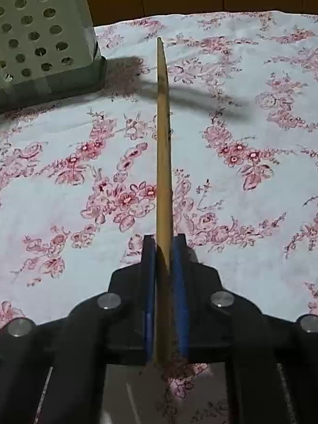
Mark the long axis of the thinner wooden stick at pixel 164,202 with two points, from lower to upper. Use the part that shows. 165,364 and 163,38
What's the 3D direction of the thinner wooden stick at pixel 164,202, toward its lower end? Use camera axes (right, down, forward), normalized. [-0.01, 0.84, -0.54]
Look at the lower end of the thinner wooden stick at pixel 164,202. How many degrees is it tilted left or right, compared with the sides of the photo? 0°.
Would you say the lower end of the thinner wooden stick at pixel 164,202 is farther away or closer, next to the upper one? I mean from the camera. Closer.
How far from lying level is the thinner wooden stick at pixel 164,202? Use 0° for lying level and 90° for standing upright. 1°.
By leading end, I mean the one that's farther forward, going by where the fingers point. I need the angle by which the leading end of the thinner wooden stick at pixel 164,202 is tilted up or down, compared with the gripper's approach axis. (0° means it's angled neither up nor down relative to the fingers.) Up by 35°.
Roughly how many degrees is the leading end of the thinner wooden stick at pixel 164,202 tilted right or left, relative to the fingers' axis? 0°.
